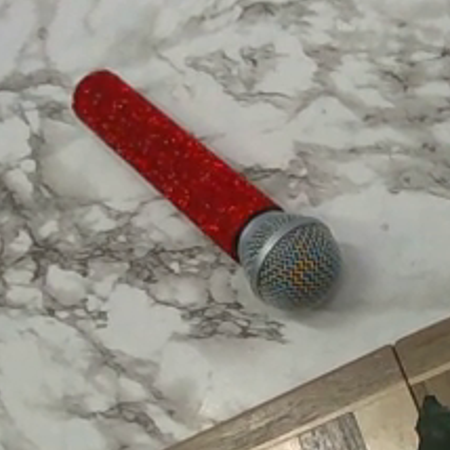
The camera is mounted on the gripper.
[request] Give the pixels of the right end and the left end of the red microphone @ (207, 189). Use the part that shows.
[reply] (329, 294) and (81, 80)
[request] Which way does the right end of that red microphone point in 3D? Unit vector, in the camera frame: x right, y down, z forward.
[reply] [0.56, 0.50, -0.67]
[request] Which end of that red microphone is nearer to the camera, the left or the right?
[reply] The right end.
